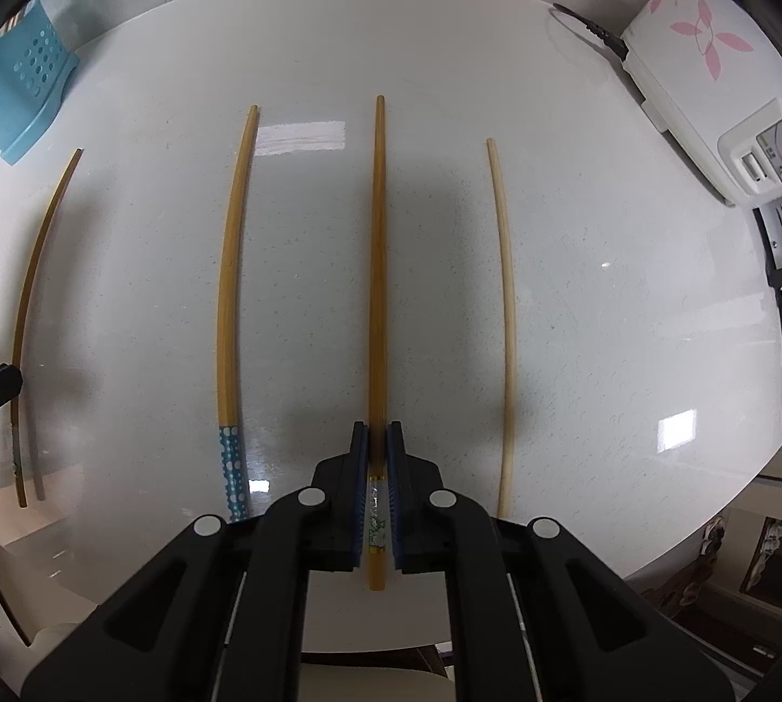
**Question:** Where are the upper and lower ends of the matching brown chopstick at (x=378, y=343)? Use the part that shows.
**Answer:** (x=379, y=95) and (x=377, y=591)

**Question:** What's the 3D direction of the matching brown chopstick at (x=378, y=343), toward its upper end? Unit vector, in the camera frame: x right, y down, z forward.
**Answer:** [0.00, -0.99, 0.11]

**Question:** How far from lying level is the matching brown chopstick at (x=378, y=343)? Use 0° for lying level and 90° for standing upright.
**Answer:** 2°.

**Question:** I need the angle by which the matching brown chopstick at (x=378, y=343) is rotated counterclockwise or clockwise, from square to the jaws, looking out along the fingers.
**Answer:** 0°.

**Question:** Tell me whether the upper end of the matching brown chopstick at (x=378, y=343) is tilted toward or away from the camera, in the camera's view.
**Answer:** Away.

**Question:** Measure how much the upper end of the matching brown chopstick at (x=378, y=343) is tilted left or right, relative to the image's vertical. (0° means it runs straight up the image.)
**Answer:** 0°.

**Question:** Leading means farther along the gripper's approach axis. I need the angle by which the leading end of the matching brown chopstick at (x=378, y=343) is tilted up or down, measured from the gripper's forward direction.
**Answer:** 69° up.

